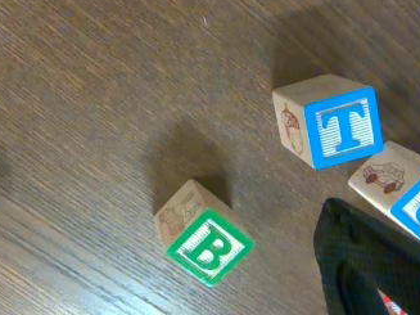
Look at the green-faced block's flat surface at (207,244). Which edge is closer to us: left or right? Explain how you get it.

Normal (right, down, forward): (0.26, 0.36, -0.90)
Result: Left.

